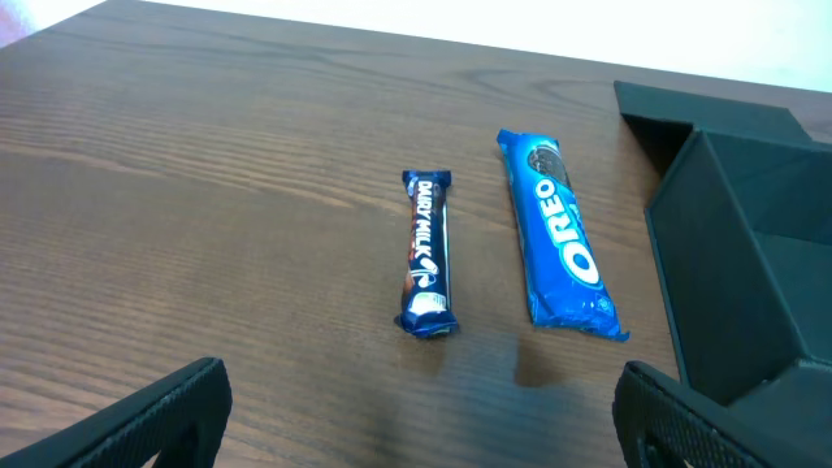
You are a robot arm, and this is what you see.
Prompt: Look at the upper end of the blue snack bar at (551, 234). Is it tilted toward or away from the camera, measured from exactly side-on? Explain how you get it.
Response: Ends: upper (523, 122); lower (580, 349)
Axis, lower to upper (right, down, forward): x=0.01, y=-0.78, z=0.63
Result: Away.

